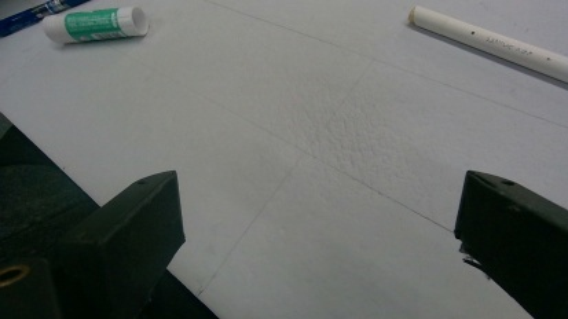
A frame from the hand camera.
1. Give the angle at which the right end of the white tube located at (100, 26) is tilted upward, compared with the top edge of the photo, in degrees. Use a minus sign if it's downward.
4
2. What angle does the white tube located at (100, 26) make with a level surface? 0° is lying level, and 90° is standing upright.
2°
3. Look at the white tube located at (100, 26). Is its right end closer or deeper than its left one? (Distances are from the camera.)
closer
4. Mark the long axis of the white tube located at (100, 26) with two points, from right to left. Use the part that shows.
(148, 23) and (44, 30)
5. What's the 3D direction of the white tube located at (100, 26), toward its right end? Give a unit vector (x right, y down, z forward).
(0.98, 0.01, -0.17)
